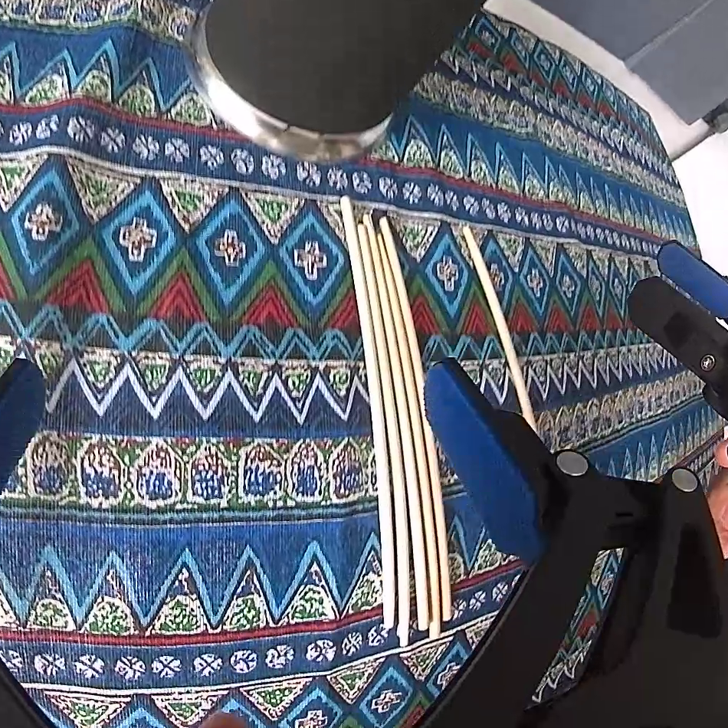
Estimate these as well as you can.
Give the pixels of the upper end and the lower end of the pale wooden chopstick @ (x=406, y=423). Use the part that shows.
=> (x=369, y=215) and (x=422, y=630)
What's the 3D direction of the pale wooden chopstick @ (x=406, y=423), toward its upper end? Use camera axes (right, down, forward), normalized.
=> (-0.17, -0.98, 0.06)
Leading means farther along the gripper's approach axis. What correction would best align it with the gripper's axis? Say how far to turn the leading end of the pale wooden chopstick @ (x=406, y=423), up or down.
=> Turn it down by 53 degrees
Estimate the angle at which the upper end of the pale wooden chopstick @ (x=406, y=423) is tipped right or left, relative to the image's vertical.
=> Left by 7 degrees
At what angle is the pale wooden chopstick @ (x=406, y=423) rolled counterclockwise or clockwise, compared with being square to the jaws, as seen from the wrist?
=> Counterclockwise by 8 degrees
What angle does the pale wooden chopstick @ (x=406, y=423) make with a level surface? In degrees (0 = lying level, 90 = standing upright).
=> 0 degrees
